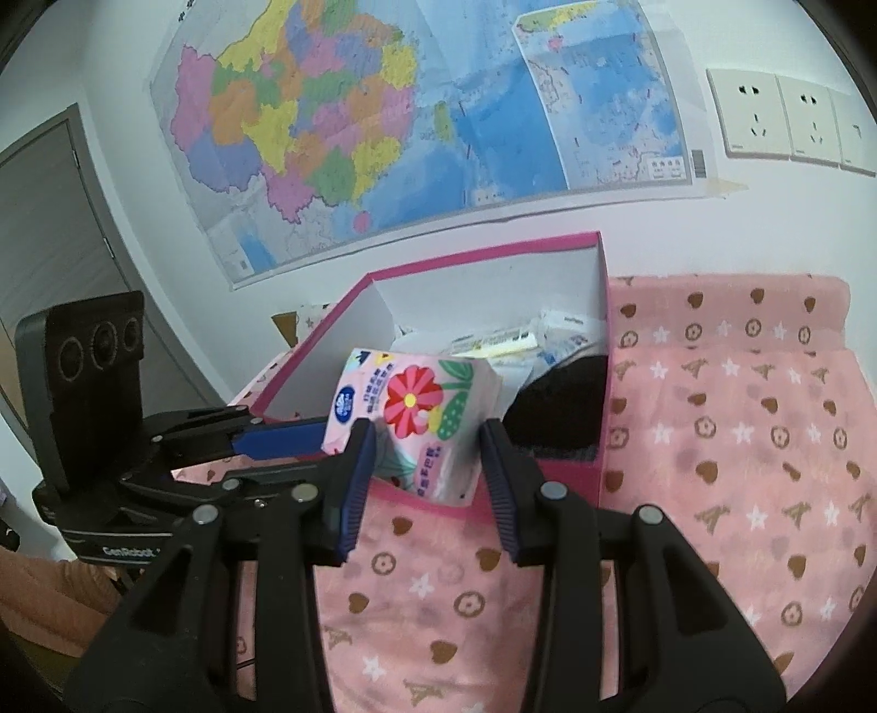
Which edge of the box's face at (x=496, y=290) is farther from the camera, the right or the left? left
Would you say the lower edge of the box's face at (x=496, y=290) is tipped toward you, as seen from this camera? no
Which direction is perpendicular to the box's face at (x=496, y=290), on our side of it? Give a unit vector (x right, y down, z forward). (-0.37, 0.67, -0.64)
